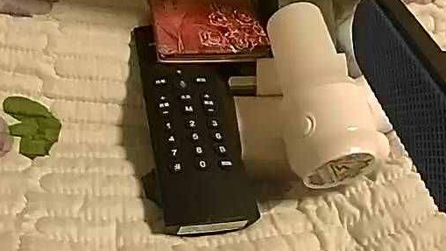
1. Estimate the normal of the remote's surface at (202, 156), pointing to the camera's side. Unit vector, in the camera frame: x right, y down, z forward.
x=0.12, y=-0.66, z=-0.75
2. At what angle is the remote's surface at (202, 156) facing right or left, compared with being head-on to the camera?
7° right
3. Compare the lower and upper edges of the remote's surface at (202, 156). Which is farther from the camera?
The upper edge
